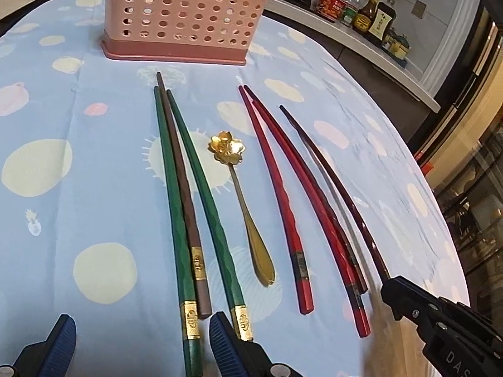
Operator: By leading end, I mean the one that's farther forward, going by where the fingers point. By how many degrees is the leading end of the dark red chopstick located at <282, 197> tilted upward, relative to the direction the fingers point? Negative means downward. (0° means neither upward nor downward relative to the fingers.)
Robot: 47
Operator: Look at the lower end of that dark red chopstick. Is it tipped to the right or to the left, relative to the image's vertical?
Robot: to the right
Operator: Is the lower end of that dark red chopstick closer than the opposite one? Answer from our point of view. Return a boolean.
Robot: true
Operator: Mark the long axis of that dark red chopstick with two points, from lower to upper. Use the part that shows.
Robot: <307, 313> and <239, 85>
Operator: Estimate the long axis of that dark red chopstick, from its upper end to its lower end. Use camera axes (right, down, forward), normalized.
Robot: (0.19, 0.78, -0.60)
